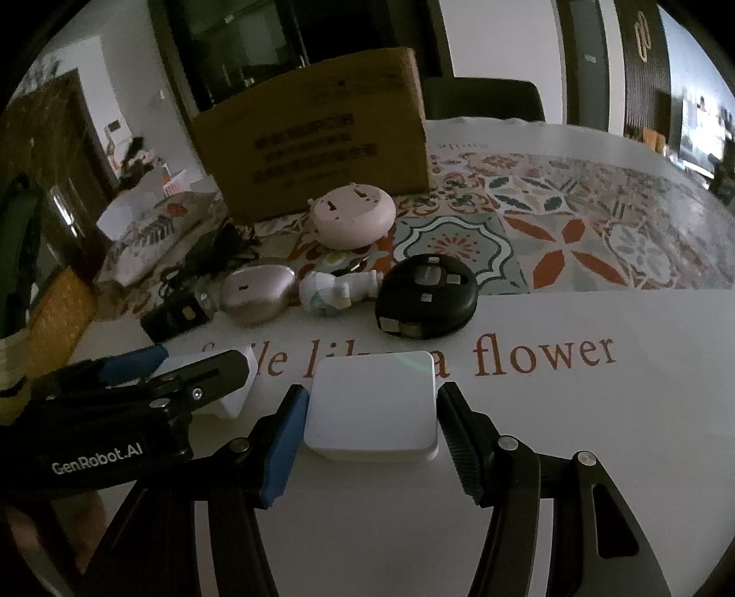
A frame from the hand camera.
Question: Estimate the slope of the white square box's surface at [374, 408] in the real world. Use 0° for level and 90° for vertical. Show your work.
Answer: Normal (right, down, forward): [-0.20, -0.67, -0.71]
Up: [-0.21, -0.69, -0.69]
Result: 2°

